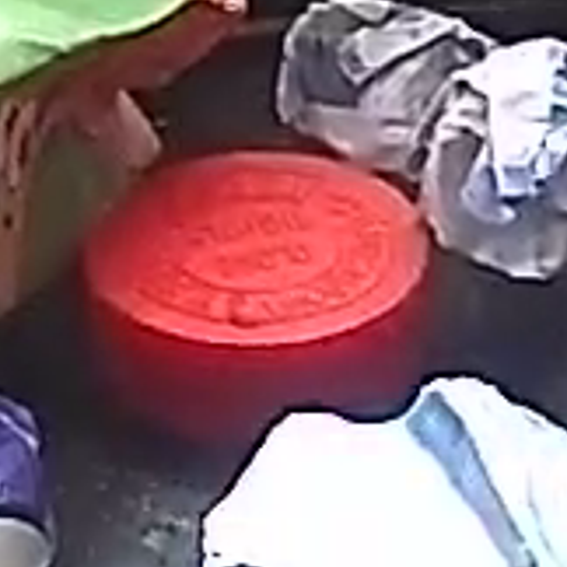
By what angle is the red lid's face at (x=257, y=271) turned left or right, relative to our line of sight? left by 3 degrees
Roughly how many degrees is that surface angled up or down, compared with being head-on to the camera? up by 54 degrees
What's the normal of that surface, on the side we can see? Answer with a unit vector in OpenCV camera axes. (-0.02, -0.80, -0.60)
